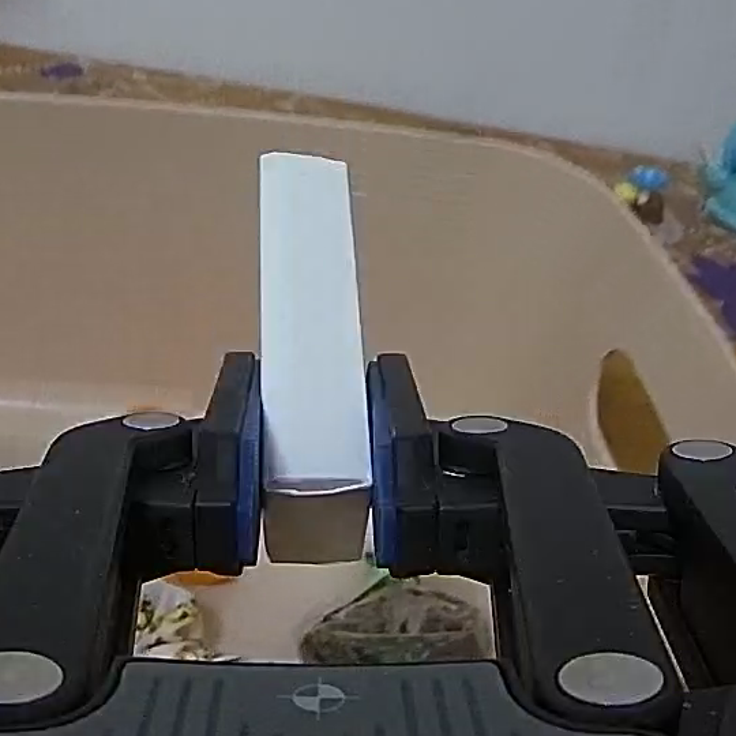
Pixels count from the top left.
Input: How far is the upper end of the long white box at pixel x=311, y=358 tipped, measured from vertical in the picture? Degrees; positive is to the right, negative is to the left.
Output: -1
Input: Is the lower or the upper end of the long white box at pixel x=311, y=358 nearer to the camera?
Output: Lower
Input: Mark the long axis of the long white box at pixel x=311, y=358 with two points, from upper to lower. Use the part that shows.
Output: x=307, y=151 and x=316, y=564
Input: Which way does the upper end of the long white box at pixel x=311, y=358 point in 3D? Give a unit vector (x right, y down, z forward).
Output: [-0.05, -0.85, 0.52]
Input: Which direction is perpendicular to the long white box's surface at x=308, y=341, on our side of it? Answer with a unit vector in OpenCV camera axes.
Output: [0.14, -0.54, -0.83]
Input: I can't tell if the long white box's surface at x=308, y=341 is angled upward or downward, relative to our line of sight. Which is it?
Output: Up
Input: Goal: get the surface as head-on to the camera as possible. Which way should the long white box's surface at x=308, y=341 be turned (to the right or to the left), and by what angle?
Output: Turn it left by 7 deg
